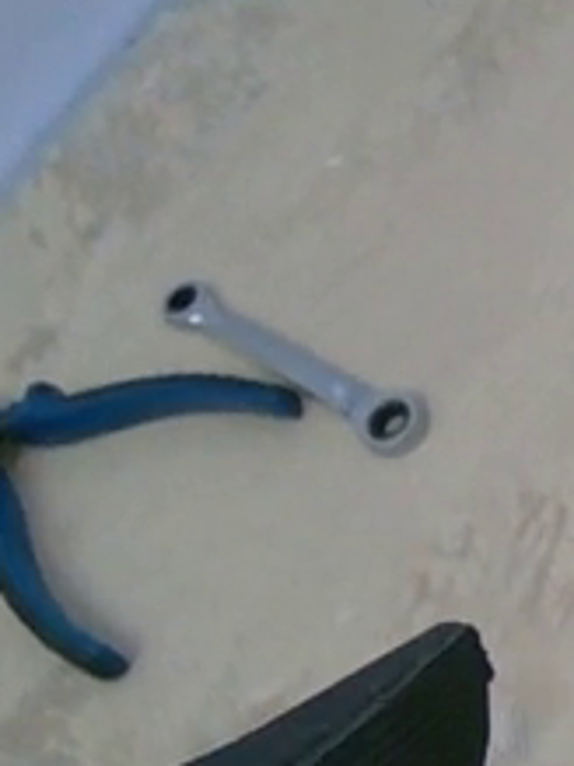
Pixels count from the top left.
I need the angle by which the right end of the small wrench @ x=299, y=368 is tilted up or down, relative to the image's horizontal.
Down by 31°
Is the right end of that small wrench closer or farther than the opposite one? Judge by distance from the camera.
Closer
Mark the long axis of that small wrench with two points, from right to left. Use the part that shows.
x=421, y=440 and x=170, y=291
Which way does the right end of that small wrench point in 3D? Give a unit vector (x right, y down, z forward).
(0.59, 0.39, -0.71)
